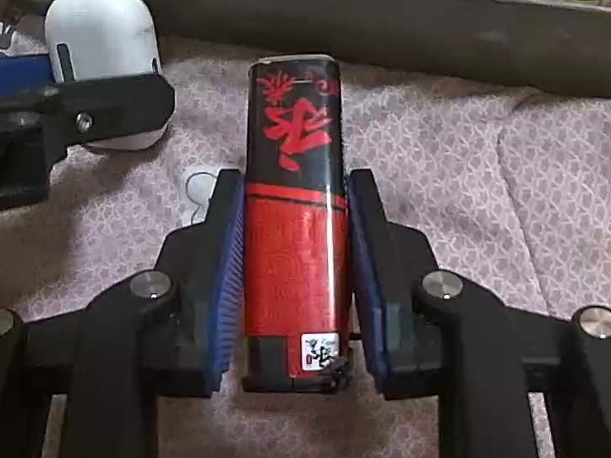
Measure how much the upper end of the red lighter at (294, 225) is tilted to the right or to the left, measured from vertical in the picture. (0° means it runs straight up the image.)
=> 2° left
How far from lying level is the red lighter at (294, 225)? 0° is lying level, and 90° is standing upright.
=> 2°
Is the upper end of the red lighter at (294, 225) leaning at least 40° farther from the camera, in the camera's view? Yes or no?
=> no
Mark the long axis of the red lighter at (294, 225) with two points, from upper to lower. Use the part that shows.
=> (288, 56) and (299, 392)
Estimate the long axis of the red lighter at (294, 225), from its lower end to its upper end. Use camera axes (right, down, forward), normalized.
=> (-0.04, -0.97, 0.23)
